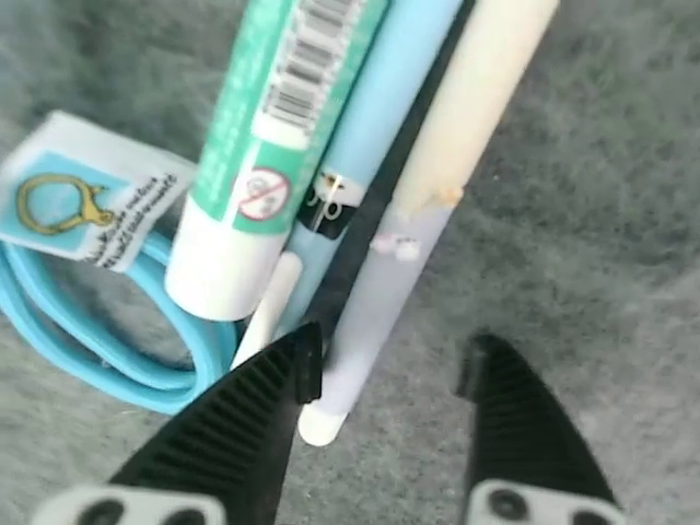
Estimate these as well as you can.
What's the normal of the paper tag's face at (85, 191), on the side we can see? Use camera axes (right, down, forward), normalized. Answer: x=0.37, y=0.58, z=-0.73
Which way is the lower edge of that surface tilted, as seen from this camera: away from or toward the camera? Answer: Away
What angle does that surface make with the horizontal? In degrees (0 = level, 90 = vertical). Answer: 25 degrees
